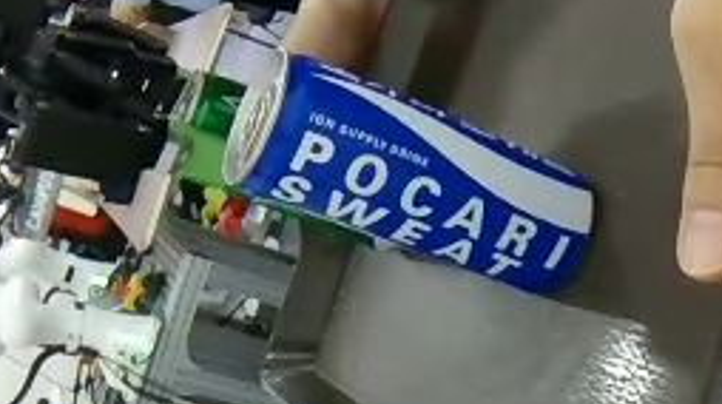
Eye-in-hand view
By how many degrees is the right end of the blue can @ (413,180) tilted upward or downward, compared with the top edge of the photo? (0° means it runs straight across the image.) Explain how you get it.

Ends: right (588,250); left (237,115)
Result: Downward by 21°

